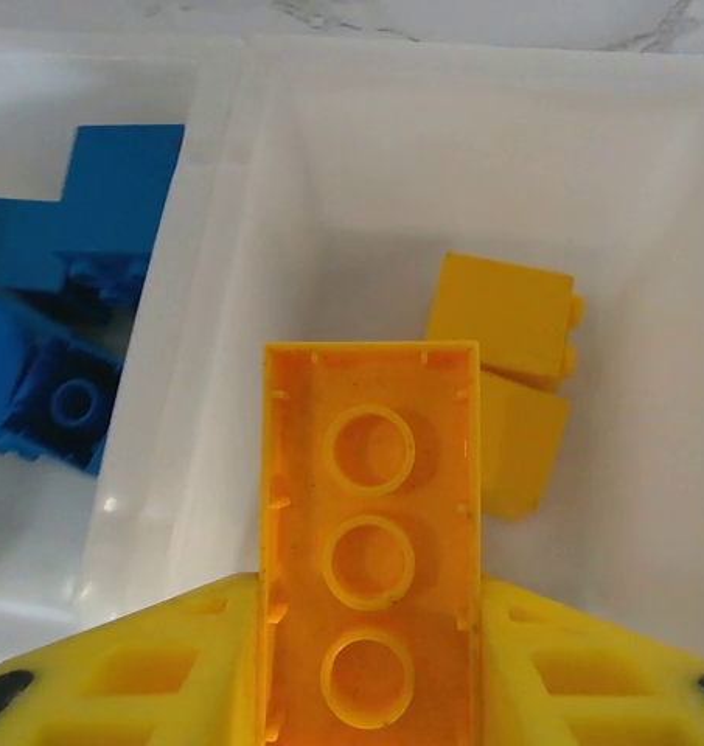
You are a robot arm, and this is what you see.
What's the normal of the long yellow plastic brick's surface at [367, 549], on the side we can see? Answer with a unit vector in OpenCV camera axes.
[-0.10, -0.17, -0.98]
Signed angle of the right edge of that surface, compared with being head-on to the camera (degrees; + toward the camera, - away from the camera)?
5
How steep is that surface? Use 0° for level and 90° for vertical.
7 degrees
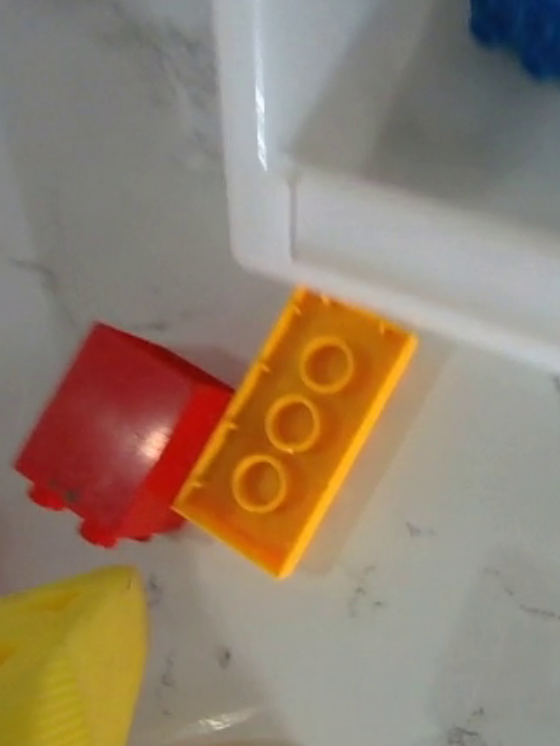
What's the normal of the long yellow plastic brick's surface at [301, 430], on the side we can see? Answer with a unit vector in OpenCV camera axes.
[-0.33, -0.12, -0.94]
